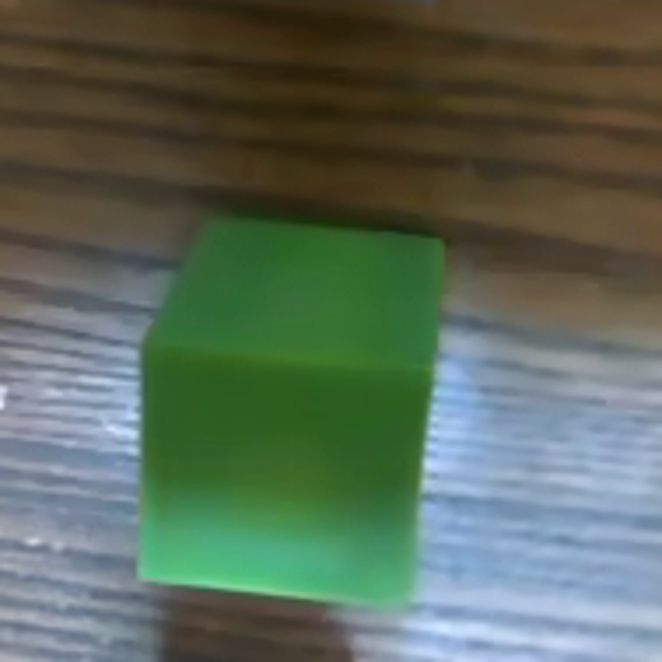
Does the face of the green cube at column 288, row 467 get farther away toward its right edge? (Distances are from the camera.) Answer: no
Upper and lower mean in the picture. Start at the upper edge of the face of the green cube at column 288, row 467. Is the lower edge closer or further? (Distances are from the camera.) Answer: further
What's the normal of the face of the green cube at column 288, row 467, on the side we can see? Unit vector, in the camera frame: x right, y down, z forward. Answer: (-0.10, 0.47, -0.88)
